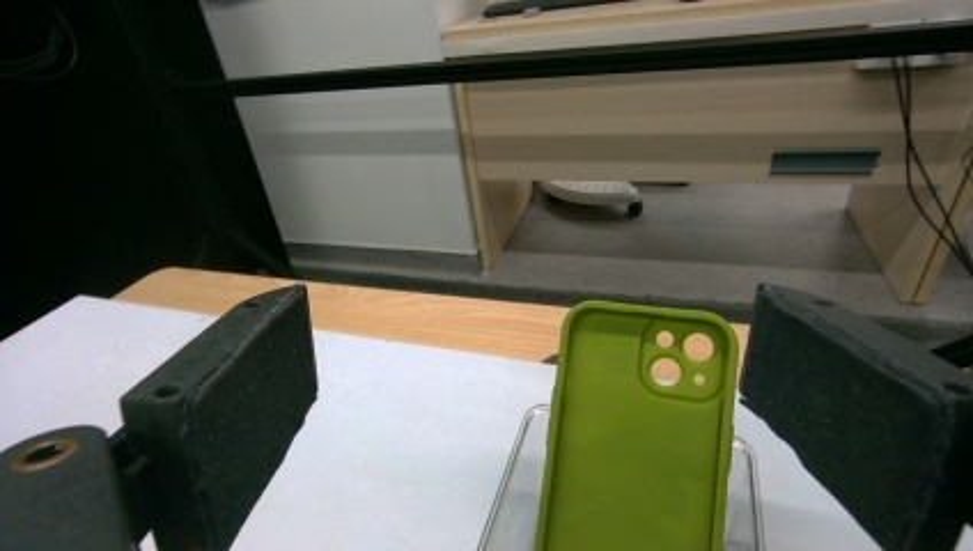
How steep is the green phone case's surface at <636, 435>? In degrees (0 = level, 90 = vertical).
43 degrees
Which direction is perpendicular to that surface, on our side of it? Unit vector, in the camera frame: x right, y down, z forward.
[-0.26, -0.26, -0.93]
